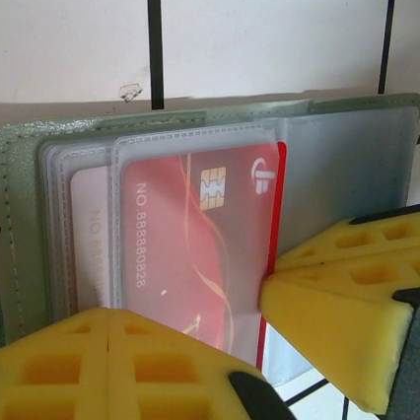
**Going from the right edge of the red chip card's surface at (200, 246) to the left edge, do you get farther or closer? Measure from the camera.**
Closer.

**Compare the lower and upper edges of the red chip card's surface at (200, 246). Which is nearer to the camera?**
Upper.

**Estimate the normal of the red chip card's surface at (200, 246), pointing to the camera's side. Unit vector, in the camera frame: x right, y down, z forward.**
x=0.67, y=0.26, z=-0.70

